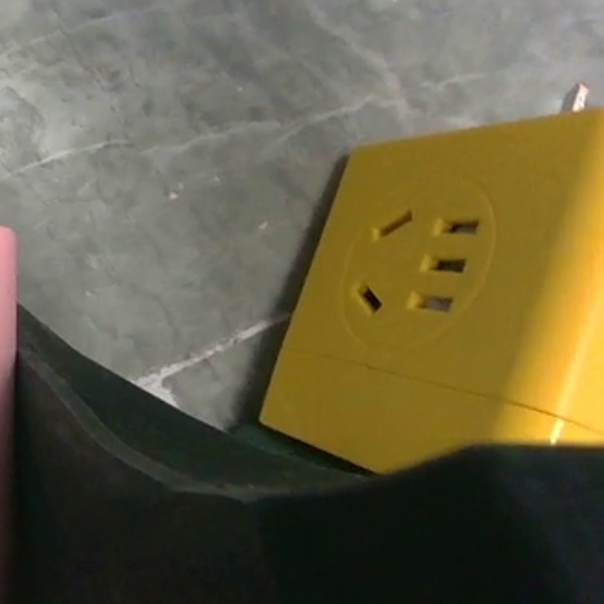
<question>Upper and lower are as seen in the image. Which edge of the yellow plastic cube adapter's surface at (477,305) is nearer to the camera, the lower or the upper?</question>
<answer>lower</answer>
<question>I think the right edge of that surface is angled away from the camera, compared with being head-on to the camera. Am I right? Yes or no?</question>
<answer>no</answer>
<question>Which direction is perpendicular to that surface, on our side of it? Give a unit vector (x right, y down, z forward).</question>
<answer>[-0.80, -0.34, -0.50]</answer>
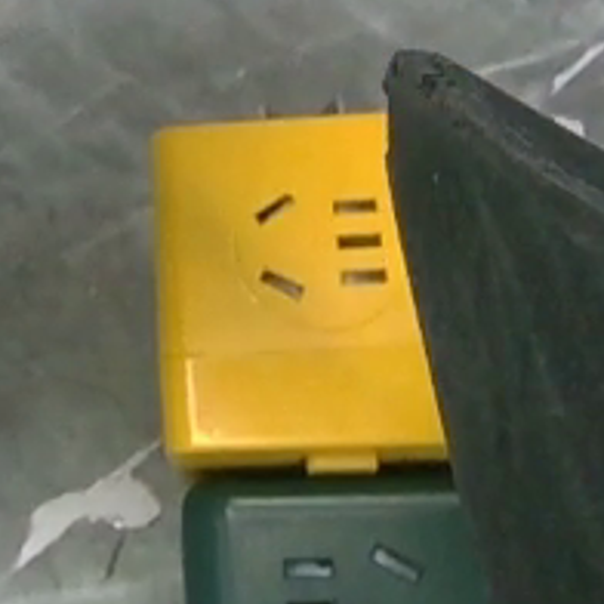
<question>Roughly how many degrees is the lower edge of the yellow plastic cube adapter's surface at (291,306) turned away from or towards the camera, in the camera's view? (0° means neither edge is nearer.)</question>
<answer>towards by 13 degrees</answer>
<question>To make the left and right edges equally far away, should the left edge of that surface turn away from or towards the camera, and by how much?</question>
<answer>turn it towards the camera by 1 degree</answer>
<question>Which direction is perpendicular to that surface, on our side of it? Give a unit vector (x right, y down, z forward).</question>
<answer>[-0.01, -0.23, -0.97]</answer>
